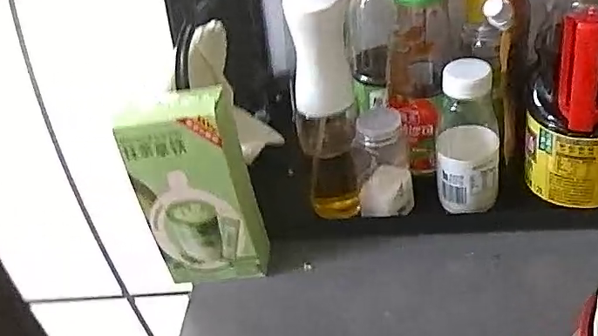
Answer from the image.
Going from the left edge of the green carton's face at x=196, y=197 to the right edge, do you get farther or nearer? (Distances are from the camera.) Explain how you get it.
Normal (right, down, forward): x=-0.13, y=0.61, z=-0.78
Result: nearer

